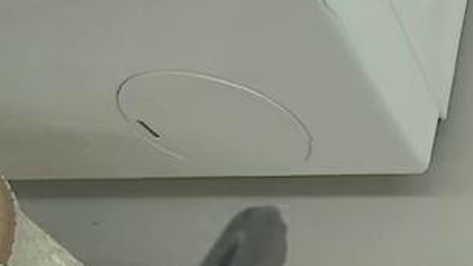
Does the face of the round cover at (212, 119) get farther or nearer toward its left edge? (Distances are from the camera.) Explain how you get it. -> Normal (right, down, forward): (-0.27, 0.85, -0.46)
Result: Farther.
